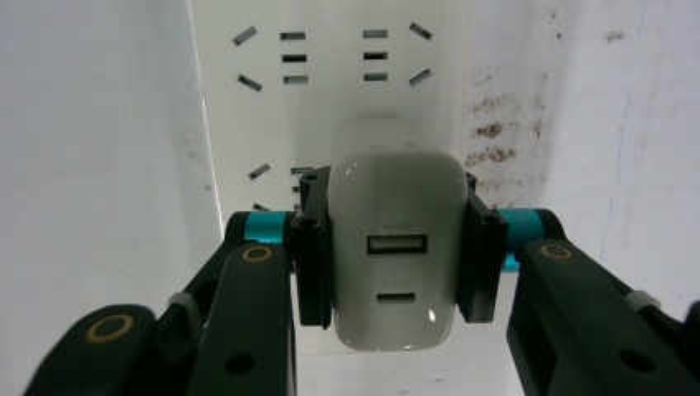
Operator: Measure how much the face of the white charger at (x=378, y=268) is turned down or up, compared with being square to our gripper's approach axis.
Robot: 2 degrees up
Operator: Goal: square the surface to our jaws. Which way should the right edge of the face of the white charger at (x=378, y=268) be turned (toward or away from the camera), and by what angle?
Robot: Turn it 1 degree toward the camera
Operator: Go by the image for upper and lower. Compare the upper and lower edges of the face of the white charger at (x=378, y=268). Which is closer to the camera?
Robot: Upper
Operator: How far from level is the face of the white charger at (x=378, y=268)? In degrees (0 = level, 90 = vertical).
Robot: 3 degrees
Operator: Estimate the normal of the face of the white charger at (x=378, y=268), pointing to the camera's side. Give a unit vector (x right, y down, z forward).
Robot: [0.02, 0.27, -0.96]
